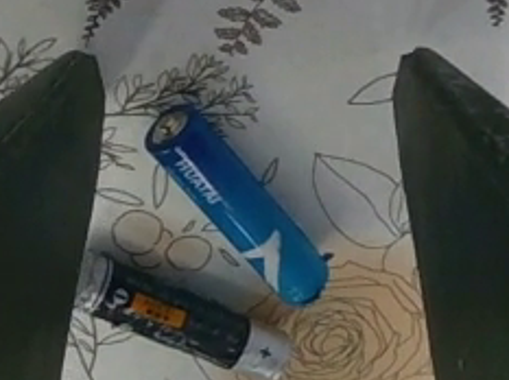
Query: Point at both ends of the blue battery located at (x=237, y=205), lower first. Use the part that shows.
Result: (x=317, y=298) and (x=160, y=115)
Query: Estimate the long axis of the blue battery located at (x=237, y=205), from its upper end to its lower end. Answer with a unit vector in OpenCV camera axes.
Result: x=0.60, y=0.69, z=0.40
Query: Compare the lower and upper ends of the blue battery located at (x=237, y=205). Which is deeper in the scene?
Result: the lower end
